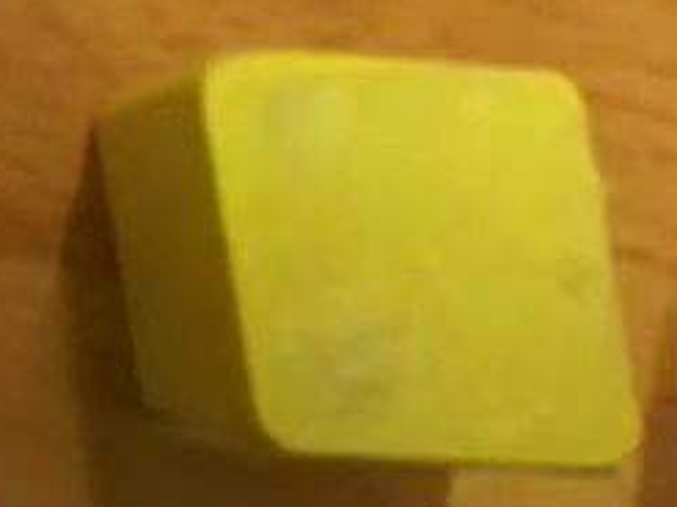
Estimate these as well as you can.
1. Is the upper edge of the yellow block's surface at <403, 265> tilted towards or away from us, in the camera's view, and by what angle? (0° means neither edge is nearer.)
Away by 5 degrees
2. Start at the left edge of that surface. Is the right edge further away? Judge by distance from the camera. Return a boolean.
True
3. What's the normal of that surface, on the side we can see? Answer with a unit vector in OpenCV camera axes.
x=0.40, y=-0.08, z=-0.91
